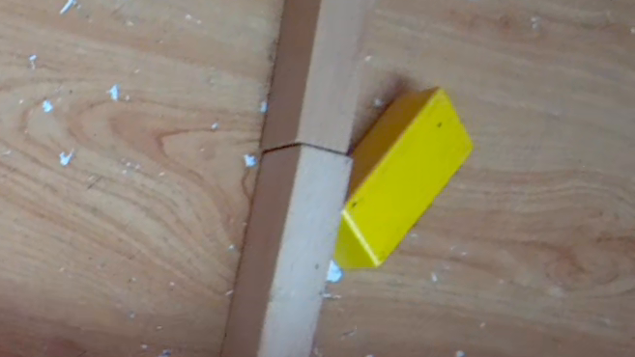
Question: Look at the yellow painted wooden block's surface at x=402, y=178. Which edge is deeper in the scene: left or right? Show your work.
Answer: Normal (right, down, forward): [0.80, -0.08, -0.59]
Result: right

